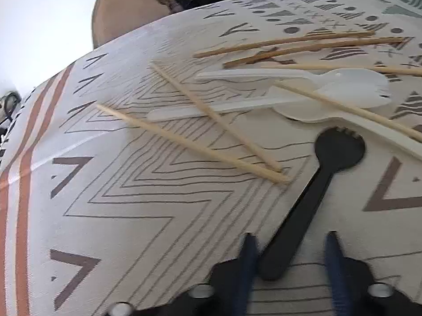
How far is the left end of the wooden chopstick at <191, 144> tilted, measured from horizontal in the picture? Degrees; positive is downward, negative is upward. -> -22
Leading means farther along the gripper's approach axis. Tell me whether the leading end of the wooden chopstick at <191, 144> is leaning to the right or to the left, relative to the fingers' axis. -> left
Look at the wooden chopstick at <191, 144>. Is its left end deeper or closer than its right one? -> deeper
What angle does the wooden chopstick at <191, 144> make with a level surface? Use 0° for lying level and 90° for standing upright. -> 2 degrees
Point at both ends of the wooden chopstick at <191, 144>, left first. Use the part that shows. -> <95, 105> and <289, 183>
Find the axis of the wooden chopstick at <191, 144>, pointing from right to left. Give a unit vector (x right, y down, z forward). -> (-0.79, -0.32, 0.52)
